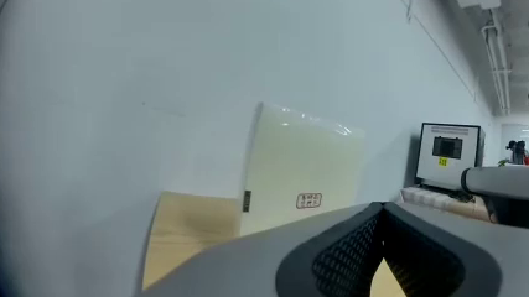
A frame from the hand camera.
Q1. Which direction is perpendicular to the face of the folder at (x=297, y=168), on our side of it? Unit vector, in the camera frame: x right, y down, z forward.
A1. x=0.26, y=0.19, z=-0.95

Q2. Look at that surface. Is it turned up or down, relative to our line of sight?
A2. down

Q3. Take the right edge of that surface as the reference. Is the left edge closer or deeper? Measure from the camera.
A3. closer

